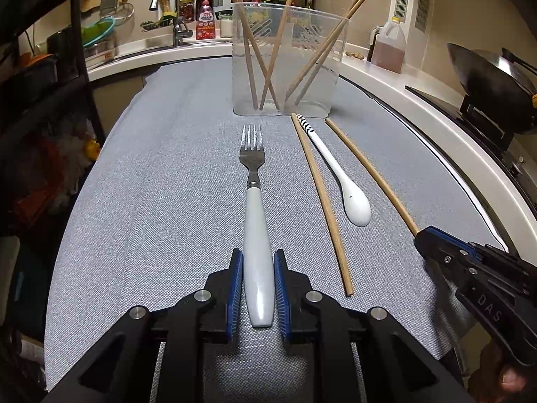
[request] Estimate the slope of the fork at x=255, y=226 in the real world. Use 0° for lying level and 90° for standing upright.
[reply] 4 deg.
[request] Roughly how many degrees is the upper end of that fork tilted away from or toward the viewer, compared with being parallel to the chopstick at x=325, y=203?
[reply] 3 deg away.
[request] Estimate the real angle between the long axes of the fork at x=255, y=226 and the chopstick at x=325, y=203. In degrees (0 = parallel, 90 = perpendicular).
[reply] 3 deg.
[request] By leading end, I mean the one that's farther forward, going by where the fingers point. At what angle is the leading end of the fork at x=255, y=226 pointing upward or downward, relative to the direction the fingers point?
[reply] 28 deg up.
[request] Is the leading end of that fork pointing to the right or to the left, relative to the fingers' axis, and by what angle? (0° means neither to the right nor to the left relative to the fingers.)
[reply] 3 deg left.
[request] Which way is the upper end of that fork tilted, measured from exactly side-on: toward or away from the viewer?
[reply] Away.
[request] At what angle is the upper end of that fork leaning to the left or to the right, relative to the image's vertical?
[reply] 3 deg left.
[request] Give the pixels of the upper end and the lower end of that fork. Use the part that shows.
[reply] x=251, y=125 and x=261, y=327
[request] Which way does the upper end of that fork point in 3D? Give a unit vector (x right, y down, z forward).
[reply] [-0.08, -0.69, 0.72]
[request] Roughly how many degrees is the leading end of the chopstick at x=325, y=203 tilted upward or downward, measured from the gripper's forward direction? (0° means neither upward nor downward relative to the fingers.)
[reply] 31 deg up.
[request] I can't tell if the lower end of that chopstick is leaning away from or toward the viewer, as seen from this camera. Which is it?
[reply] Toward.
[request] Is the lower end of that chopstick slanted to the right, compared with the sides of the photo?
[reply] Yes.
